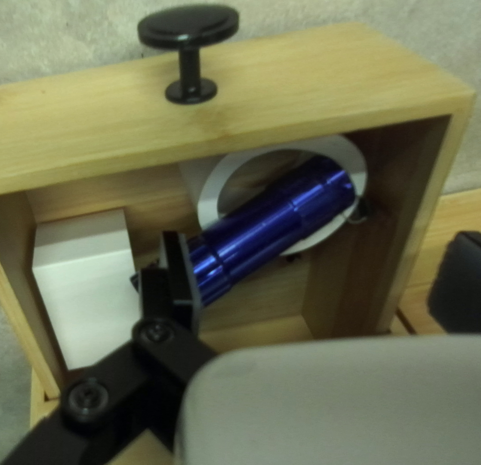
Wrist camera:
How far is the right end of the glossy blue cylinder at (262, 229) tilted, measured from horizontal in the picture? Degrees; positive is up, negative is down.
35
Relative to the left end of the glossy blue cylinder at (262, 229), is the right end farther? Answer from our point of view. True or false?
true
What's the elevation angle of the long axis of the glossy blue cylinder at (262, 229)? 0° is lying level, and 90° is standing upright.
14°
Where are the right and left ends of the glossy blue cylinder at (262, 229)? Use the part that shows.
(345, 171) and (186, 282)
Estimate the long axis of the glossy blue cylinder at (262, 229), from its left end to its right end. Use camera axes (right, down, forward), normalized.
(0.81, -0.58, 0.13)
